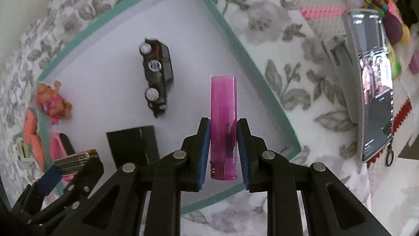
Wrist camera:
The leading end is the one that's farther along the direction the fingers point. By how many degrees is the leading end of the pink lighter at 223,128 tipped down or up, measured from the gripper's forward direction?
up by 66 degrees
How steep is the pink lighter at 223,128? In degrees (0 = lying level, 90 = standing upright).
7 degrees
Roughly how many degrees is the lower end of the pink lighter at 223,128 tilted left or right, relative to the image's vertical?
left by 1 degree
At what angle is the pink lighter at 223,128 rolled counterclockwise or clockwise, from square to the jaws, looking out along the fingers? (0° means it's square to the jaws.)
clockwise by 1 degree
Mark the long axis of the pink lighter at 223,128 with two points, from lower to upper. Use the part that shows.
221,180 and 224,75
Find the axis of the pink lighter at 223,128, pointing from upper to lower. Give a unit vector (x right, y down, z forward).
x=-0.03, y=1.00, z=0.07
